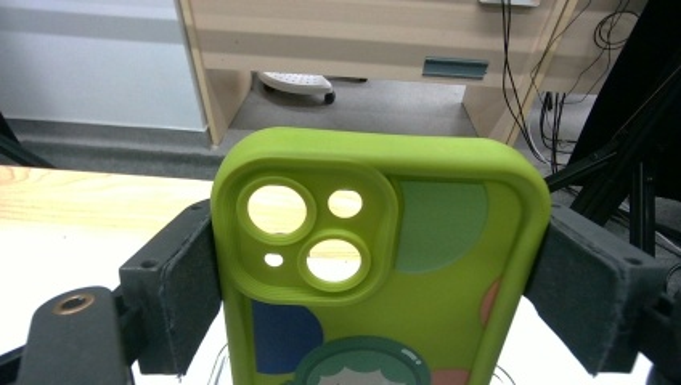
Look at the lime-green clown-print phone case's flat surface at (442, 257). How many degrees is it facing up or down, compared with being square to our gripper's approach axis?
4° down

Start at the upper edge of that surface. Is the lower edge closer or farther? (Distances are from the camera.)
farther

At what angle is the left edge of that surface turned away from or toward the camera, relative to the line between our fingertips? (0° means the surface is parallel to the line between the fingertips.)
1° toward

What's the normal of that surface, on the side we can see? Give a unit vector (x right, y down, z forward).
(0.03, 0.38, -0.93)

